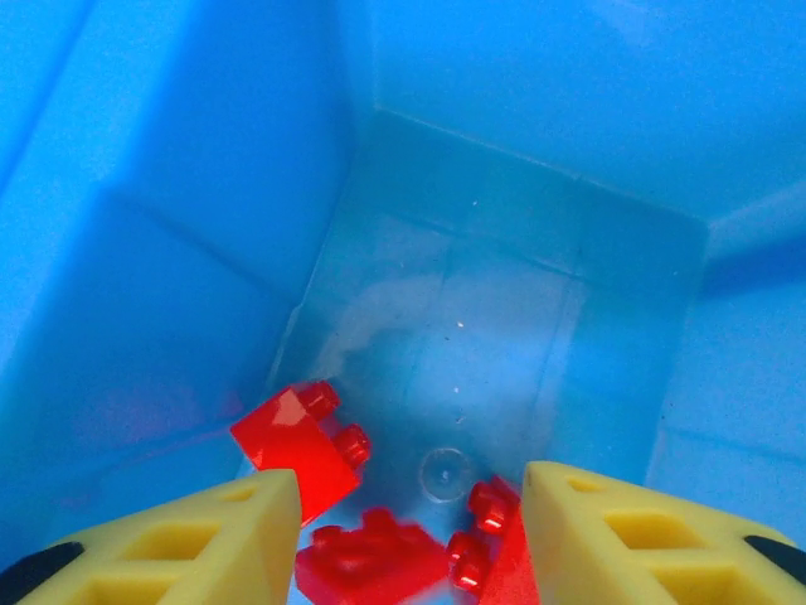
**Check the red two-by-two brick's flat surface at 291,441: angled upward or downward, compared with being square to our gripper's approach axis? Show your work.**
Normal (right, down, forward): (-0.06, -0.27, -0.96)
Fingers: (0.00, -0.43, 0.91)
Result: Upward.

